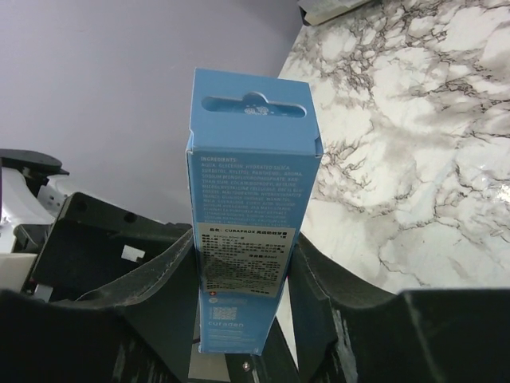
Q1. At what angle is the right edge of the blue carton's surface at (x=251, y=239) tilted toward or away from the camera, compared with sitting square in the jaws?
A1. 0 degrees.

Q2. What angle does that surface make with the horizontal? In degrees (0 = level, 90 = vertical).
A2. 88 degrees.

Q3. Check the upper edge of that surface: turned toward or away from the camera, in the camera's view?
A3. Toward the camera.

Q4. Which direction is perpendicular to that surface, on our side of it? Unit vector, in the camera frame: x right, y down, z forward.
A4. x=0.00, y=0.70, z=-0.71

